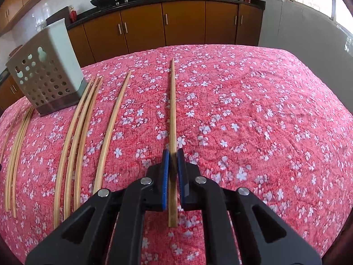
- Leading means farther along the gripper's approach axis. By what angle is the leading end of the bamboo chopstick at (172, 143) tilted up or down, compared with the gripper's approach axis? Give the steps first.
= Ends: upper (173, 58); lower (172, 227)
Axis, lower to upper (right, down, forward): x=-0.01, y=-0.82, z=0.57
Fingers: x=-0.02, y=-0.35, z=0.94
Result: 35 degrees up
